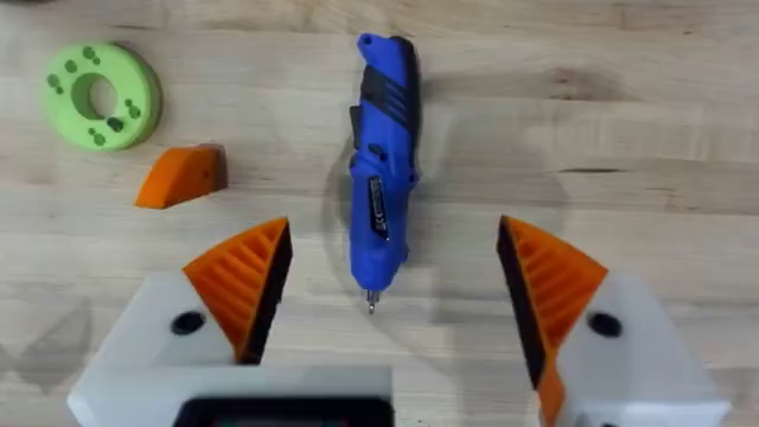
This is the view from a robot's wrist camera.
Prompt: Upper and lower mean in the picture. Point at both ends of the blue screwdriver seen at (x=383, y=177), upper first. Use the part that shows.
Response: (x=396, y=36) and (x=371, y=313)

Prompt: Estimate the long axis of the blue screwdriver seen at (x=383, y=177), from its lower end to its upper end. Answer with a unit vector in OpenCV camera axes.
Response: [0.09, -0.99, -0.13]

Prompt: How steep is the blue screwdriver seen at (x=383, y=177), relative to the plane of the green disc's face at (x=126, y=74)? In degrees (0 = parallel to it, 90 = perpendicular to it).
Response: 3°

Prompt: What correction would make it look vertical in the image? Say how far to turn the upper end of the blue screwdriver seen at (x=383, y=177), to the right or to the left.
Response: Turn it left by 5°

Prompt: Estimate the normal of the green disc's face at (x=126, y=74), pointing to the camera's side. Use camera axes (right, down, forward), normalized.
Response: [-0.03, 0.18, -0.98]

